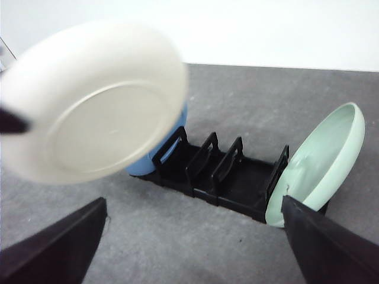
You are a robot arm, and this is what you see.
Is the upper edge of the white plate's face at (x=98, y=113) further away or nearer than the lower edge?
Nearer
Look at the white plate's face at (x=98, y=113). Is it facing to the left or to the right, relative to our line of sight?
To the right
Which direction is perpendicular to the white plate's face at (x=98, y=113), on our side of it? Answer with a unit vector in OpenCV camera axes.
(0.44, 0.47, -0.76)
